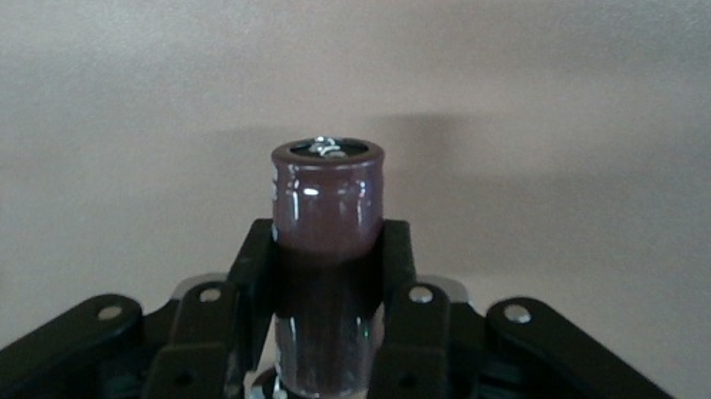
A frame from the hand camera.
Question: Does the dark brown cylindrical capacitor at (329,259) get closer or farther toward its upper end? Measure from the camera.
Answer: closer

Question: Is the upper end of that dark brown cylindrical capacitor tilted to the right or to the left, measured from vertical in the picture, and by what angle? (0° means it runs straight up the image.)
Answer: 0°

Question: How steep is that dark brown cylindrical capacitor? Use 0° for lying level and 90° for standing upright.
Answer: 1°

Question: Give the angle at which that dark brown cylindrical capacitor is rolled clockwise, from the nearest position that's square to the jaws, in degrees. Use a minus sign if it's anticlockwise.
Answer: 1

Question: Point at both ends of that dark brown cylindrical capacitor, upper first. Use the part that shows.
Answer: (328,137) and (329,398)

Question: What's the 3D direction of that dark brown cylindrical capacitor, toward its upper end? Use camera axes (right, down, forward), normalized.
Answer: x=0.00, y=-0.95, z=-0.30

